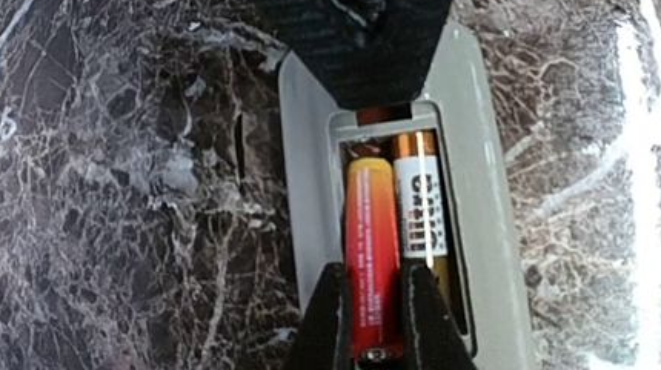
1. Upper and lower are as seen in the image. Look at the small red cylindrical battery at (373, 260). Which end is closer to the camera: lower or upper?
The lower end
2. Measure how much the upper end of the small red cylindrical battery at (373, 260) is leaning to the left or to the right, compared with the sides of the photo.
2 degrees to the left
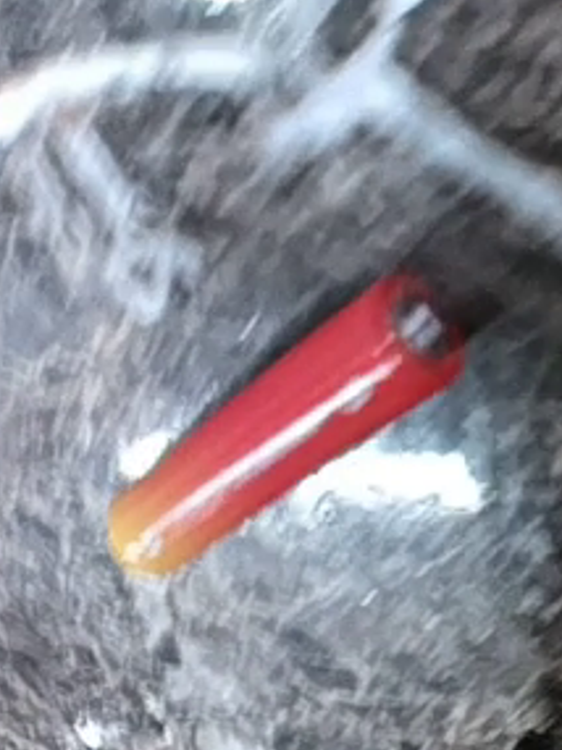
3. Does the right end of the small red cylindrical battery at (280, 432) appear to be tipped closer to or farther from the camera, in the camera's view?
Closer to the camera
